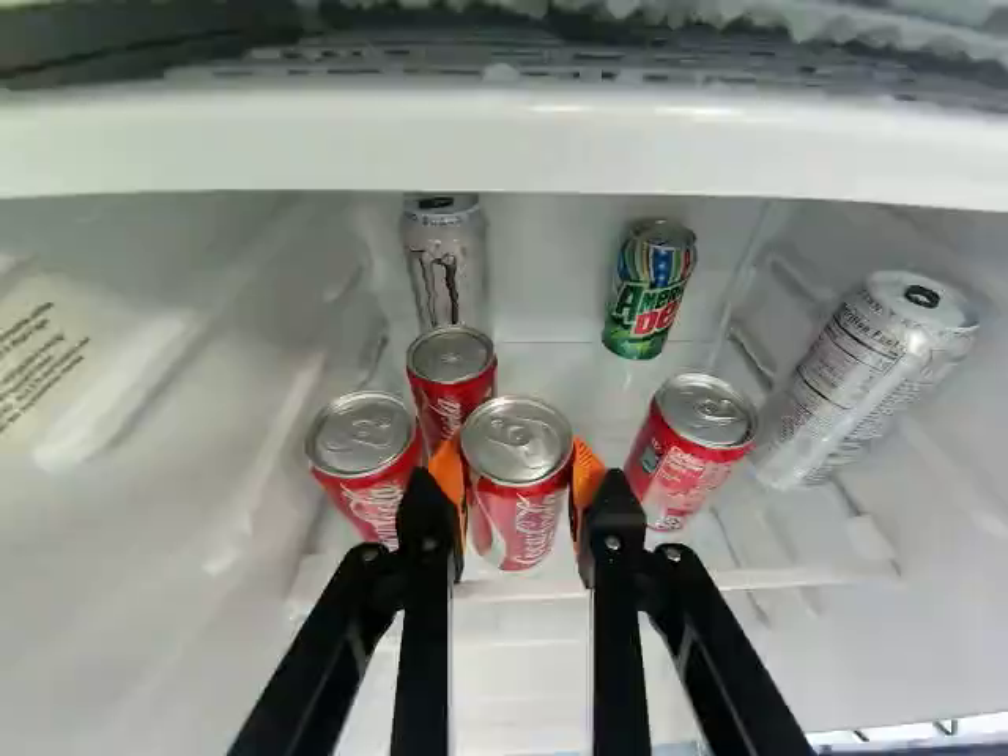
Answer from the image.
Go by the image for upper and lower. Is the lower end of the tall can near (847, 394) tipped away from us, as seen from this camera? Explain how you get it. Ends: lower (766, 484); upper (942, 282)
Axis, upper to lower (right, down, forward): [-0.02, 0.75, 0.66]
Result: Yes
